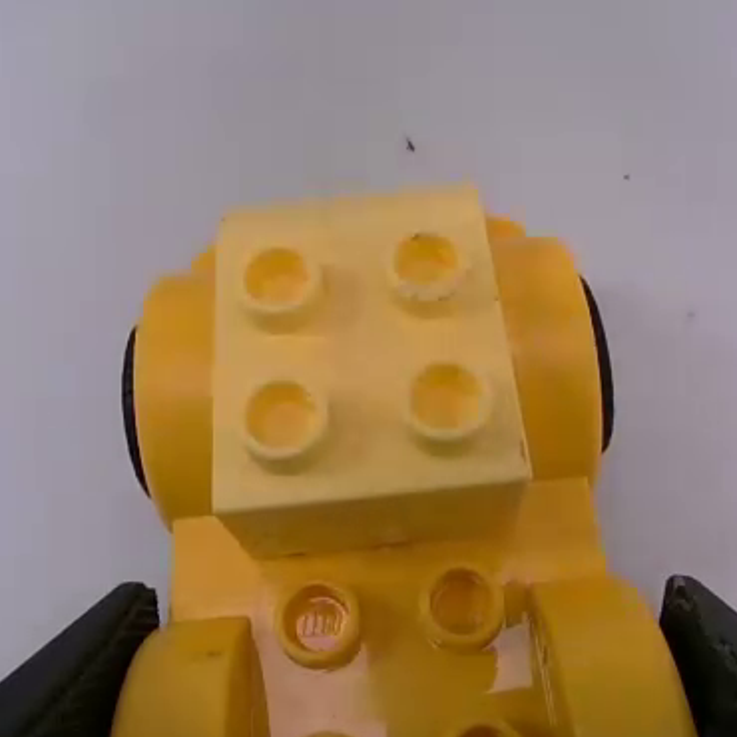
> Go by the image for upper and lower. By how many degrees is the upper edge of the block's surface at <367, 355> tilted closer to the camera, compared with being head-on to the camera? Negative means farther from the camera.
-24
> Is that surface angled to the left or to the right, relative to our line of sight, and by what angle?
Left by 5 deg.
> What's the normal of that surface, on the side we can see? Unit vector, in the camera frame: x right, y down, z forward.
(-0.08, -0.39, -0.92)
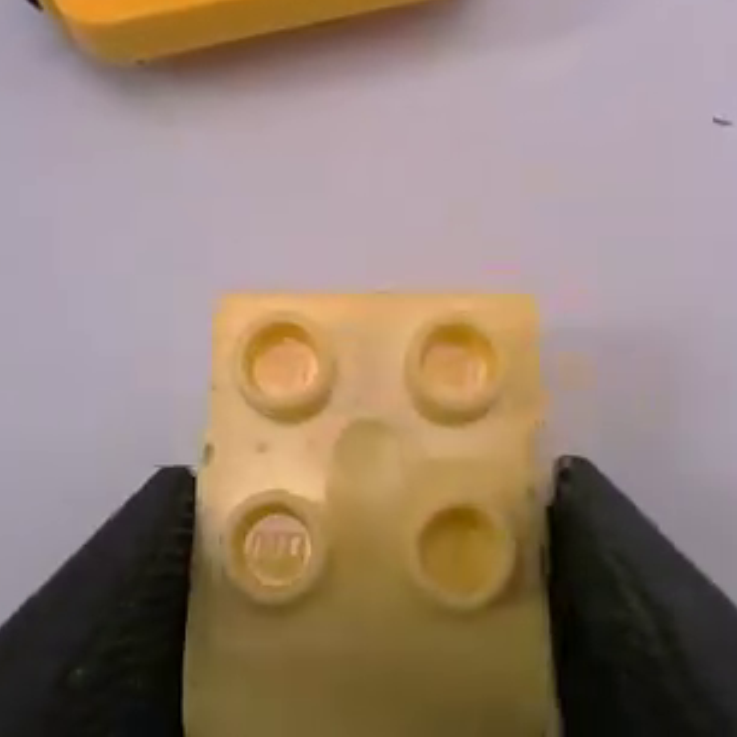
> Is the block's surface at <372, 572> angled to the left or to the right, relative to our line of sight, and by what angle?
0 deg.
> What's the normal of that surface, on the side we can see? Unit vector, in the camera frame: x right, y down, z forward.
(-0.01, -0.11, -0.99)
